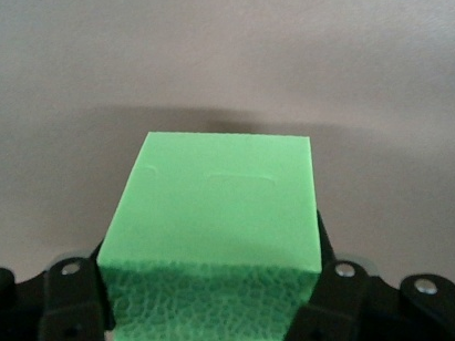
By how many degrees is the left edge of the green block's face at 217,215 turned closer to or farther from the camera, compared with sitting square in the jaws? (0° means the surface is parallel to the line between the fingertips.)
2 deg closer
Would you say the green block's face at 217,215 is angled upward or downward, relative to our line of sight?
up
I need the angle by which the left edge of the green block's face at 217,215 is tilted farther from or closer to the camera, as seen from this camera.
3 deg farther
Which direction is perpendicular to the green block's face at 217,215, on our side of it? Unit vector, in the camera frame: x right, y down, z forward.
[-0.02, -0.79, -0.62]
